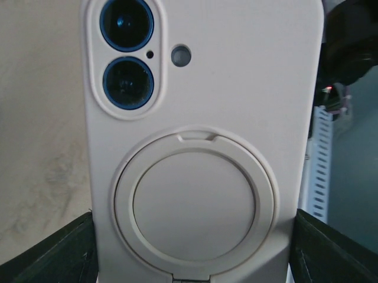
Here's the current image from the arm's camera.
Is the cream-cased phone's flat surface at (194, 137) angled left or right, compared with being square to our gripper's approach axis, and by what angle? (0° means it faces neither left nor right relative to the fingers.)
0°.
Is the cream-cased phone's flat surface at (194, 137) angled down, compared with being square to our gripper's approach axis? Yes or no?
No.
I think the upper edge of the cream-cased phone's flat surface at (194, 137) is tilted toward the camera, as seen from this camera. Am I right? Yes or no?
Yes.
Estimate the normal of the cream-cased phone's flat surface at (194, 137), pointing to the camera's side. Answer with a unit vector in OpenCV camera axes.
x=-0.02, y=0.21, z=-0.98
